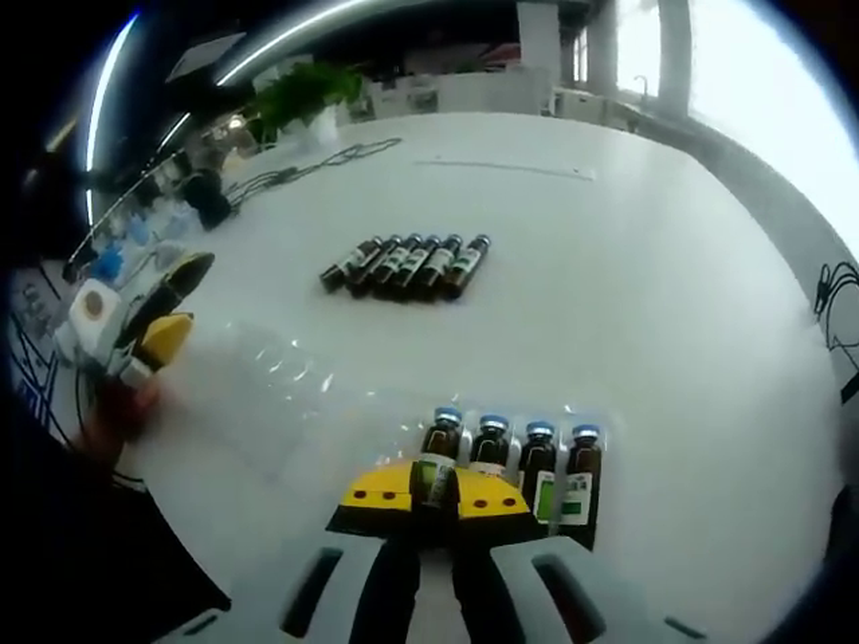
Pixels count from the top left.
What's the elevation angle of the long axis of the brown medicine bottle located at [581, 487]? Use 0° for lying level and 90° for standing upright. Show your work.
Ends: upper [585, 424]; lower [573, 549]
Axis, lower to upper (right, down, forward): (0.30, -0.69, 0.66)
Up: (-0.14, -0.64, -0.76)
Result: 6 deg
